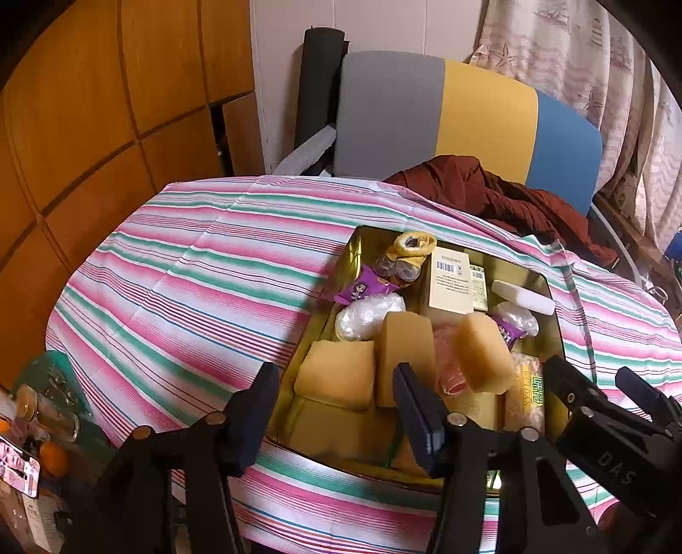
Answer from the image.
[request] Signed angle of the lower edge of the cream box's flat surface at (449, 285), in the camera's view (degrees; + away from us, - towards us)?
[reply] -44
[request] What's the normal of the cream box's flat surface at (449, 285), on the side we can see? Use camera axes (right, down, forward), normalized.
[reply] x=0.02, y=-0.68, z=-0.74
